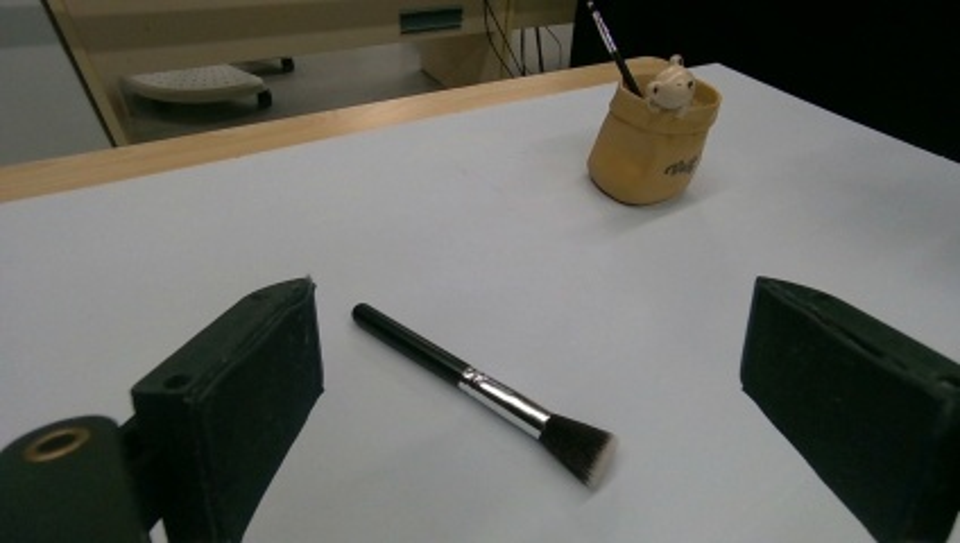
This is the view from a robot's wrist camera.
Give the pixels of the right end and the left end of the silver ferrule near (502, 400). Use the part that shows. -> (544, 425) and (462, 376)
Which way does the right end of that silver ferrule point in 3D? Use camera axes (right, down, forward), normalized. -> x=0.82, y=0.40, z=-0.40
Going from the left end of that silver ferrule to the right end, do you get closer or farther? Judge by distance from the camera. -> closer
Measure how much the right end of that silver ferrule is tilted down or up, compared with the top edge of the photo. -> 31° down
